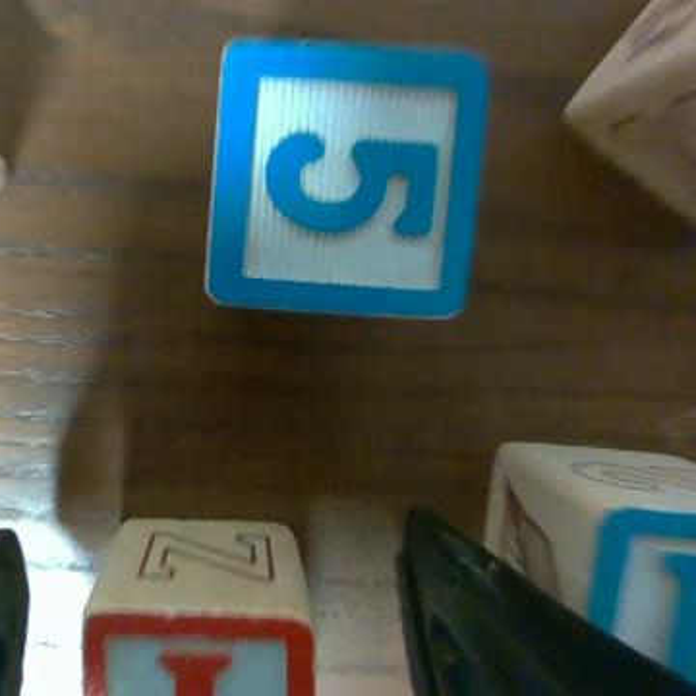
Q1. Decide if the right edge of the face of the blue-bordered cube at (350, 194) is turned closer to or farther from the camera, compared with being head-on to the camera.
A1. Farther from the camera

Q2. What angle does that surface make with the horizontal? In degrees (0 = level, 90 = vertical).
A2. 1°

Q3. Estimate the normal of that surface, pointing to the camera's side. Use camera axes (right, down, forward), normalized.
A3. (0.17, 0.10, -0.98)

